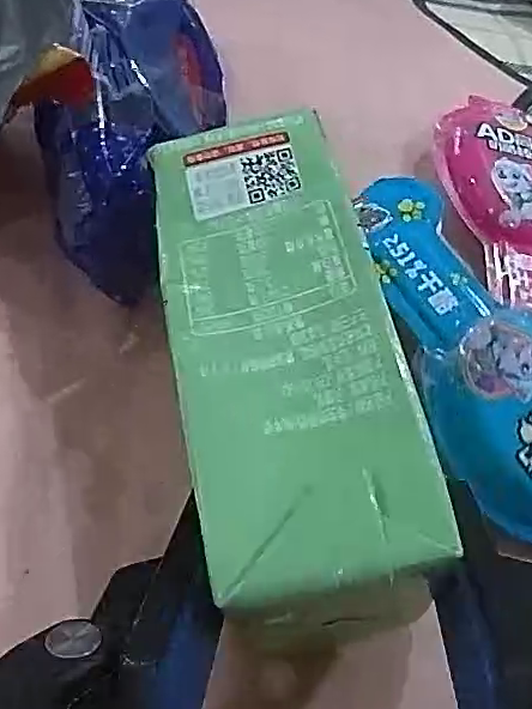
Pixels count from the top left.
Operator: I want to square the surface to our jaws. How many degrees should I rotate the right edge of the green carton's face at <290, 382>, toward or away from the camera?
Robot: Turn it away from the camera by 5°.
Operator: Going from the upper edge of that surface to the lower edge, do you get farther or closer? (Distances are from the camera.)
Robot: Closer.
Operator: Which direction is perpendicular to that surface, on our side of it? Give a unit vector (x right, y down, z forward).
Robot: [-0.14, -0.47, -0.87]
